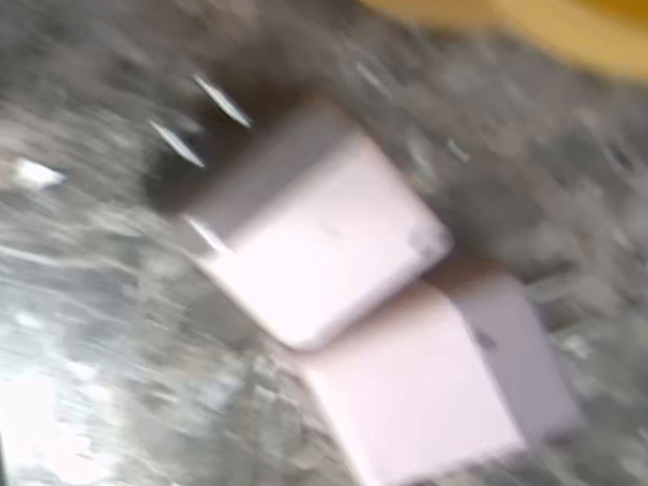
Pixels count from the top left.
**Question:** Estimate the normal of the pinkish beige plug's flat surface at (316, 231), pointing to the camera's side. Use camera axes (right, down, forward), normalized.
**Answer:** (0.48, 0.27, -0.84)

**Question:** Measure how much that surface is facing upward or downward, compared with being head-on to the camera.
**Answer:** downward by 17°

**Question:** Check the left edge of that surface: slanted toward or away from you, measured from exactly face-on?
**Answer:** toward me

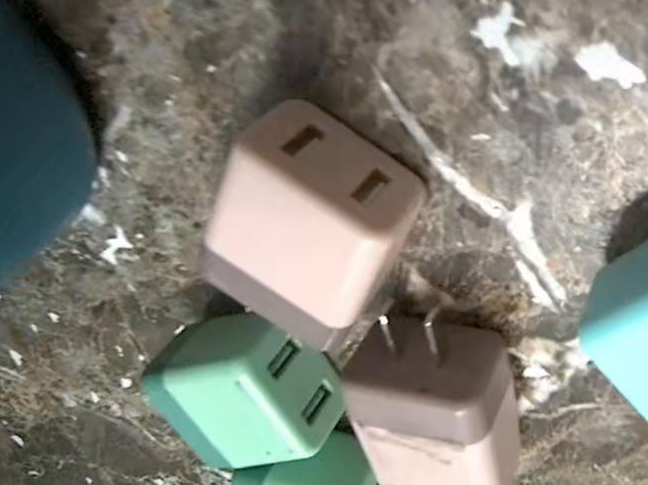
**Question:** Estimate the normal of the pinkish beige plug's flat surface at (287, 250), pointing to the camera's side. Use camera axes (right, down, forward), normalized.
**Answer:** (-0.50, 0.55, -0.66)

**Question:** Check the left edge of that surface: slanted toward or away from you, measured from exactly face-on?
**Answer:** away from me

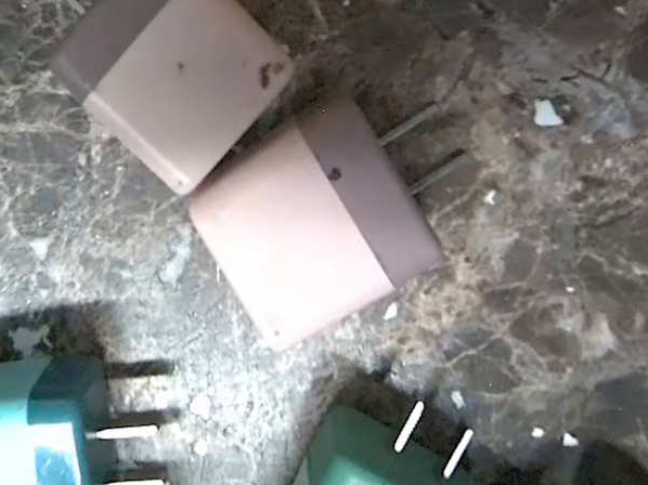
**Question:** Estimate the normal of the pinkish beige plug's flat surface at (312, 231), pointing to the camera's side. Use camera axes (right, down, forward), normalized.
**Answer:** (0.03, 0.29, -0.96)

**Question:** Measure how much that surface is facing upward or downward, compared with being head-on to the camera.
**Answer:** downward by 16°

